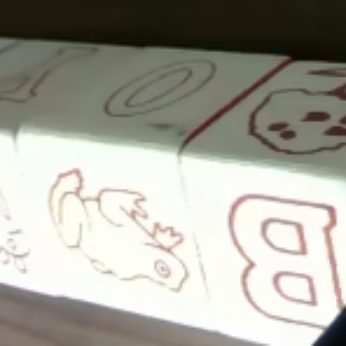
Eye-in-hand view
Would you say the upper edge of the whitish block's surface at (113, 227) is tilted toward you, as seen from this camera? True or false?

true

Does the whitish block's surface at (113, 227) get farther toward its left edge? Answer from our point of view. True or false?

true

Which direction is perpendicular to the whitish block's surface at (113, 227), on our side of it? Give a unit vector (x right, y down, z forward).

(-0.59, 0.50, -0.63)

